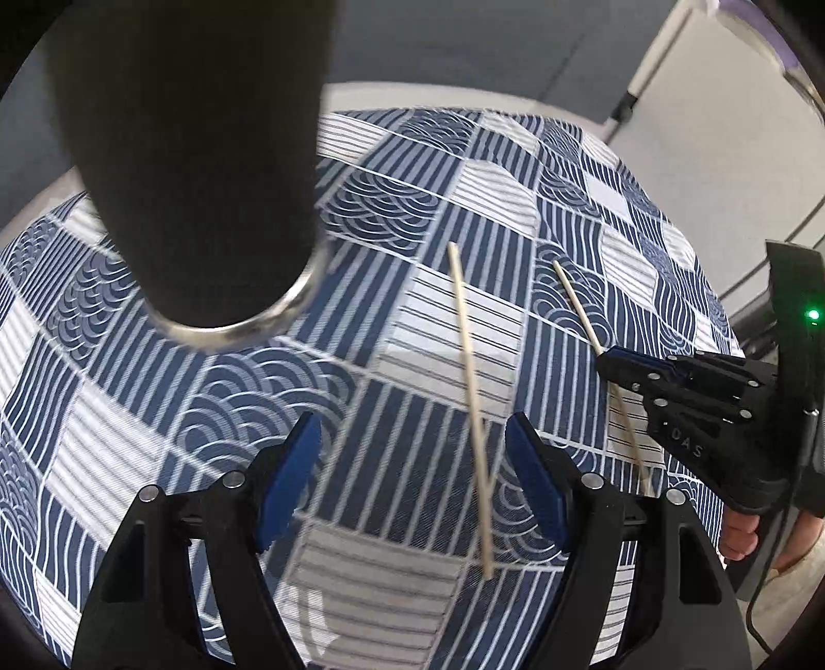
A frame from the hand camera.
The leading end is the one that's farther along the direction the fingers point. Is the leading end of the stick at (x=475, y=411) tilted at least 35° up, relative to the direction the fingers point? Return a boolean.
true

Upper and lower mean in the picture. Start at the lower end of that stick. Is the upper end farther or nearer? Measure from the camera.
farther

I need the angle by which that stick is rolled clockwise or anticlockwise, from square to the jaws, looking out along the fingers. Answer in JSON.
{"direction": "anticlockwise", "degrees": 4}

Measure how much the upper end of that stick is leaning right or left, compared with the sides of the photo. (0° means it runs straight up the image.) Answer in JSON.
{"direction": "left", "degrees": 6}

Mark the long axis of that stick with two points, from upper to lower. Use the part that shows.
(x=450, y=242) and (x=488, y=579)

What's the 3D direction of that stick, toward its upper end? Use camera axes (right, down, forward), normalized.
[-0.06, -0.90, 0.43]

